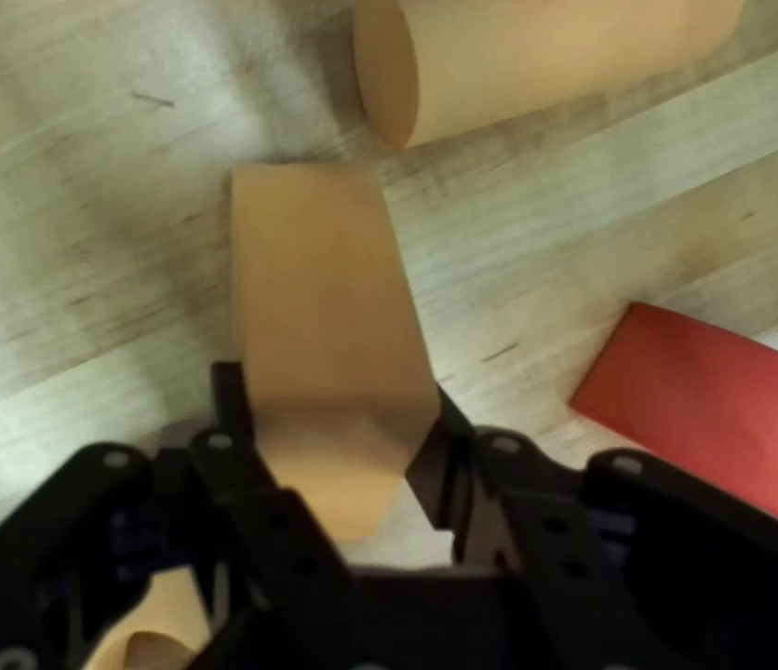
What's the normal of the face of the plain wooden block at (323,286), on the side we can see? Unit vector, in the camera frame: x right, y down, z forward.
x=0.17, y=-0.54, z=-0.82
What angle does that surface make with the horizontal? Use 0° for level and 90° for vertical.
47°
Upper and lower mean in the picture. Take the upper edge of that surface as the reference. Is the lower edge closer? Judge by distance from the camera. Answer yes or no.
Yes
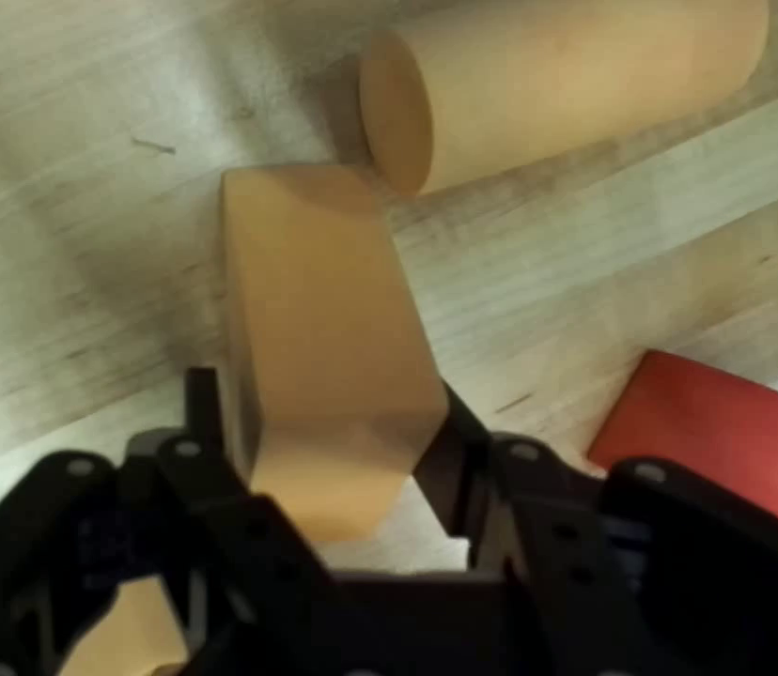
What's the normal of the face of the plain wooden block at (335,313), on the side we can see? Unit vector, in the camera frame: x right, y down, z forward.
x=0.27, y=-0.59, z=-0.76
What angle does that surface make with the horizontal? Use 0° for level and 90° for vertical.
46°
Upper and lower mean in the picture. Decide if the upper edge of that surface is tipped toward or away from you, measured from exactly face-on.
Away
